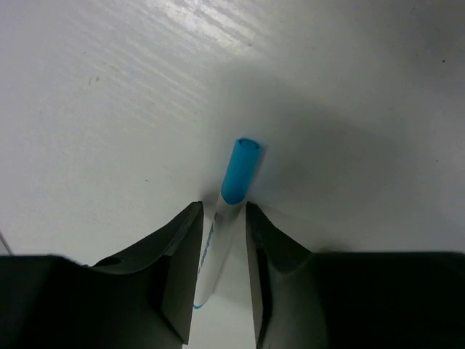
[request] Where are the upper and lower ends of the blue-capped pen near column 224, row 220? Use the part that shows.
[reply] column 248, row 139 and column 198, row 309
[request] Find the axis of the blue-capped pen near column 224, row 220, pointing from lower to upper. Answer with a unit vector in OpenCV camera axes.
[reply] (0.22, -0.79, -0.58)
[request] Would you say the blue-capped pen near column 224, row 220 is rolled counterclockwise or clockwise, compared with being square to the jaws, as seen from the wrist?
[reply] CW.
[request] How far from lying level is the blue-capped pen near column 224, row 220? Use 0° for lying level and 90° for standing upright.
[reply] 3°.
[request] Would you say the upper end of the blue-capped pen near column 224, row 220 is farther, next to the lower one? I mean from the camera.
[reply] No.
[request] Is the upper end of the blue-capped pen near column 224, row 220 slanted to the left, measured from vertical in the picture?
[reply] No.
